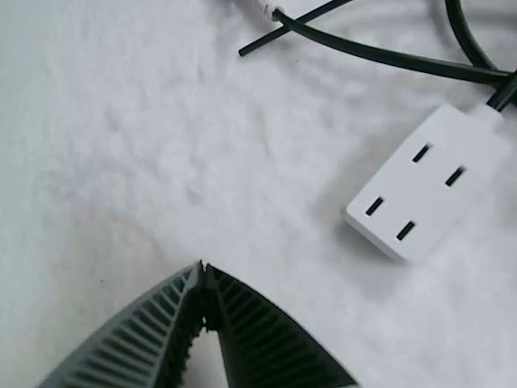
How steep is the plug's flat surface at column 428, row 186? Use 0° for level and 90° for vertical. 3°
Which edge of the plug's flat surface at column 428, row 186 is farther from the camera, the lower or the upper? upper
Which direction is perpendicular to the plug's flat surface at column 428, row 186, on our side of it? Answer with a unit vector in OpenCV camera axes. x=-0.18, y=-0.15, z=-0.97
